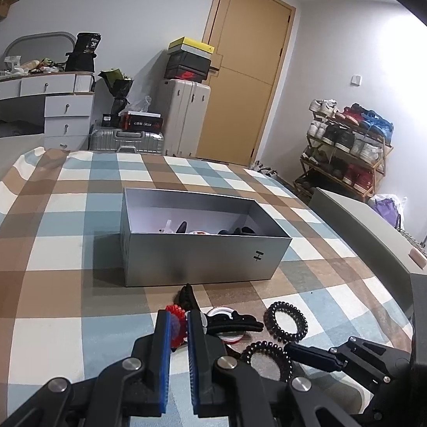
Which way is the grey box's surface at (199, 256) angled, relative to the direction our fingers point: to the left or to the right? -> right
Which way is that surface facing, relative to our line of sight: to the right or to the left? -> right
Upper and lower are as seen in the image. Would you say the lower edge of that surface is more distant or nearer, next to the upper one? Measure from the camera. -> more distant
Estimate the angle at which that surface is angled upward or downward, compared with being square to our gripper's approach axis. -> down by 26°
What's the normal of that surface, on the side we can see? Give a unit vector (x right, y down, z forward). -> x=0.36, y=0.49, z=-0.79
